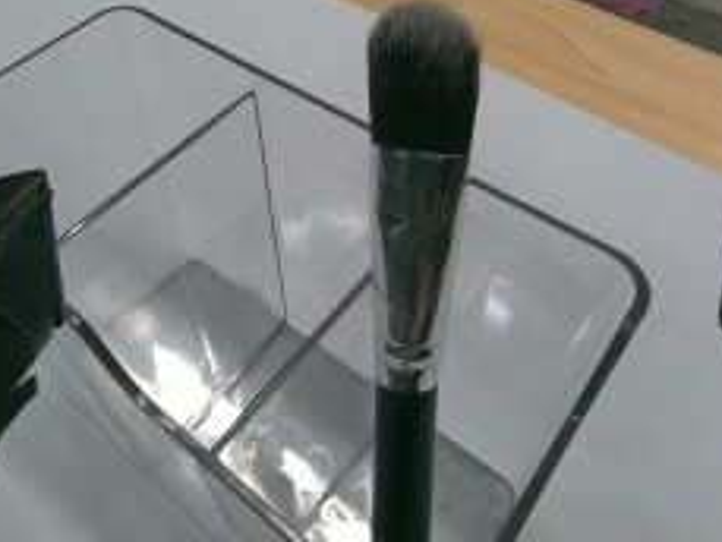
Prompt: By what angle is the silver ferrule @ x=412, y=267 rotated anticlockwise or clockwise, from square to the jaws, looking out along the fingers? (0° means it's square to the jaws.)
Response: Clockwise by 1 degree.

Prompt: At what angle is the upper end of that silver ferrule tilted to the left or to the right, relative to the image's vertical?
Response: Right by 4 degrees.

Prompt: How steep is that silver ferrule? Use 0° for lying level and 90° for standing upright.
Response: 56 degrees.

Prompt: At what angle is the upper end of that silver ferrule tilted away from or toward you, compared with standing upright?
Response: Away by 34 degrees.

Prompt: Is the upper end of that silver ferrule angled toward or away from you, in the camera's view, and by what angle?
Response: Toward by 22 degrees.

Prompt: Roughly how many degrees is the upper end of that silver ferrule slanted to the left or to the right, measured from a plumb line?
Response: Left by 3 degrees.

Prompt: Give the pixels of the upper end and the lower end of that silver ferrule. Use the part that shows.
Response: x=419, y=148 and x=404, y=391

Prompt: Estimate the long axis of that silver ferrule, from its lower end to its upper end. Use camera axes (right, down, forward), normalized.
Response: (0.04, -0.93, -0.37)

